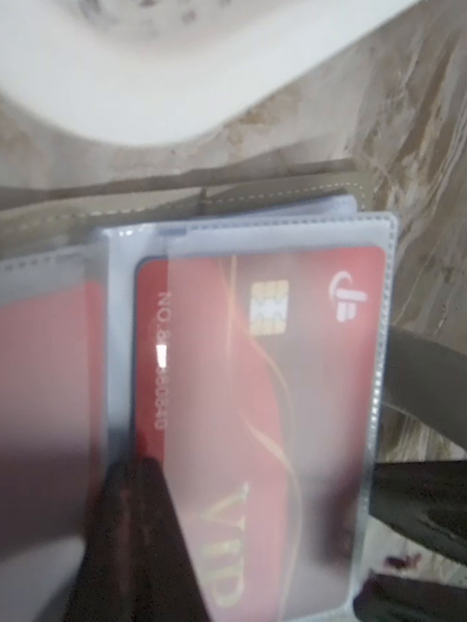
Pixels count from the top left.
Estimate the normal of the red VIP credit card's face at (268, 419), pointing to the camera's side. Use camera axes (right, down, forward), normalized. (0.50, 0.31, -0.81)
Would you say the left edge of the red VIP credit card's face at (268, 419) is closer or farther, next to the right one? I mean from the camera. closer
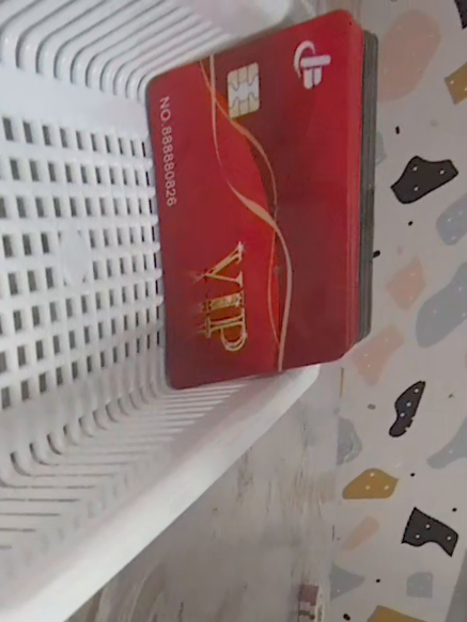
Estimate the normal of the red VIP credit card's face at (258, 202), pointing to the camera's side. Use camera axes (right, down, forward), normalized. (-0.03, 0.05, -1.00)
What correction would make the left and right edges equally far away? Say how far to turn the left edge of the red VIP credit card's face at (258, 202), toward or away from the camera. turn it 1 deg toward the camera
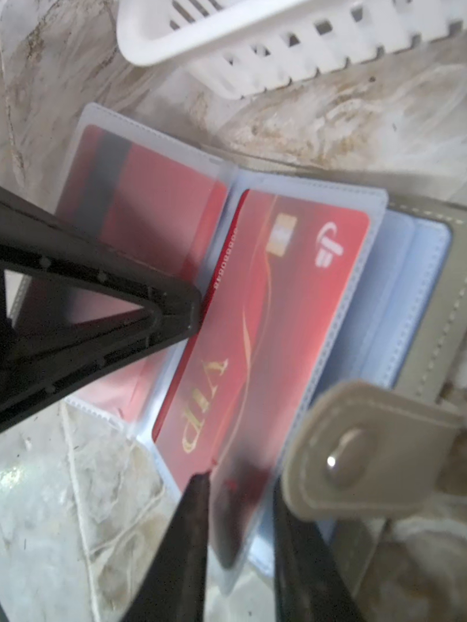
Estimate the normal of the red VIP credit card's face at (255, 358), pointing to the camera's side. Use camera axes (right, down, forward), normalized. (-0.75, -0.20, -0.63)
